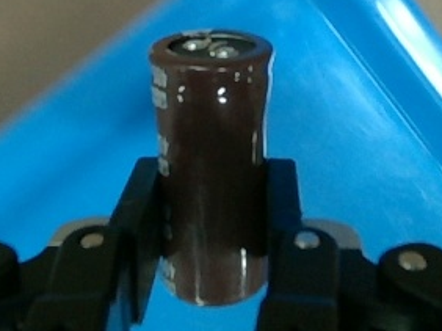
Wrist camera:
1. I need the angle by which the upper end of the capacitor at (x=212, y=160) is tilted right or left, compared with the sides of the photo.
left by 4°
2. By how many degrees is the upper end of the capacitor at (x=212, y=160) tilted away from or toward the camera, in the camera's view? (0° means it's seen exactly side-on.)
toward by 29°
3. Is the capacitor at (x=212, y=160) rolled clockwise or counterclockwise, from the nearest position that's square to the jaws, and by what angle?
counterclockwise by 2°
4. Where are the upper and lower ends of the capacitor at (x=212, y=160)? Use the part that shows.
(x=203, y=30) and (x=222, y=305)
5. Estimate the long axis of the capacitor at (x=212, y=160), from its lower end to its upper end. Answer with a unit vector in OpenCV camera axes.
(-0.06, -0.88, -0.47)
